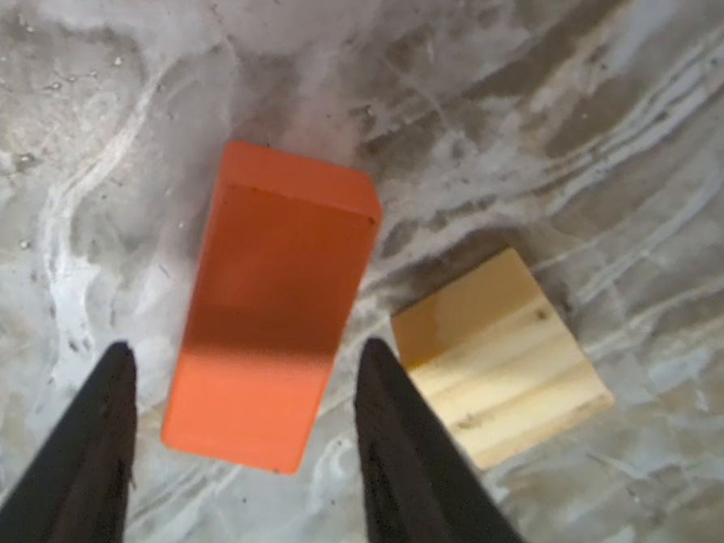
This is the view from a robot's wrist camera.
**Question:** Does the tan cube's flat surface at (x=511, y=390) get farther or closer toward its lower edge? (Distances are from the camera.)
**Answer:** Farther

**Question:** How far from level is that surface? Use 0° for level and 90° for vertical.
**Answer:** 1°

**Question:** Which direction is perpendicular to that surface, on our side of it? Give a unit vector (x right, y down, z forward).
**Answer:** [0.12, 0.59, -0.80]

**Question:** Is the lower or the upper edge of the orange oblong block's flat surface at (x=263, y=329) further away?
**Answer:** The lower edge

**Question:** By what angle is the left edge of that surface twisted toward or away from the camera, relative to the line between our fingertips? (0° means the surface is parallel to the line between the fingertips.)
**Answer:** Away from the camera by 2°

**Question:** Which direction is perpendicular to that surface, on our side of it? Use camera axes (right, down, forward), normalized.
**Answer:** [0.15, 0.59, -0.79]

